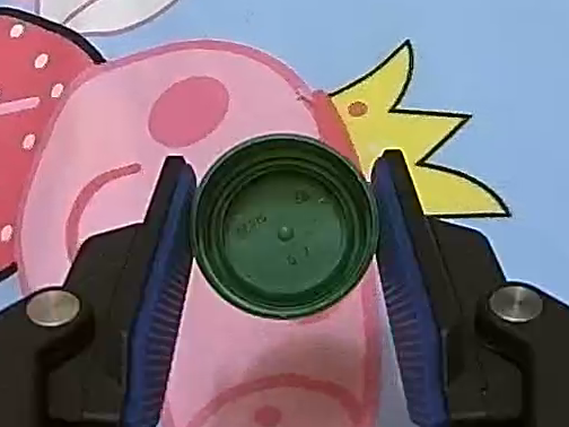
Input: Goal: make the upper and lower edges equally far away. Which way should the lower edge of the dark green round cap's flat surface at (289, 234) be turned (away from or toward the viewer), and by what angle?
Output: turn it 6° away from the viewer
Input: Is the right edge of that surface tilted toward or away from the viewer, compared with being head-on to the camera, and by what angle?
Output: 1° toward the viewer
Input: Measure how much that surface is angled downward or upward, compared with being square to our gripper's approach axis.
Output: 41° upward
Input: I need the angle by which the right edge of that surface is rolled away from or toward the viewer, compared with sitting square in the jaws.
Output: 2° toward the viewer
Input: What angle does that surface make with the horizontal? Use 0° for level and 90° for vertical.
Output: 27°
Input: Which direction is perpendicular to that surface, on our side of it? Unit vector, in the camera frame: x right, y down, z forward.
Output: [-0.02, -0.14, -0.99]
